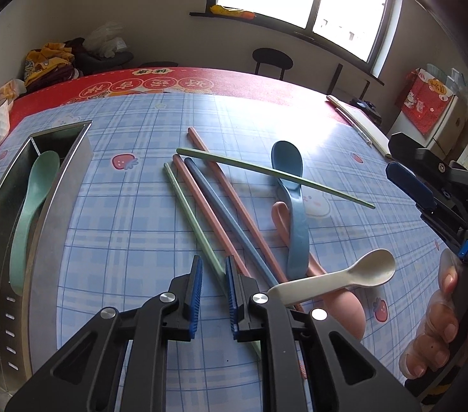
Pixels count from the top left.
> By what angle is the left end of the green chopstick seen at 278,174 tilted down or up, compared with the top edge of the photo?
Up by 16°.
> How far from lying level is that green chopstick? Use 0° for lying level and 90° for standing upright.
2°.
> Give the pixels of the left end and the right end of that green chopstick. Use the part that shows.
176,149 and 375,208
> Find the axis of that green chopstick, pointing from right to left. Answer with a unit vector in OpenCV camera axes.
(-0.97, -0.24, -0.04)
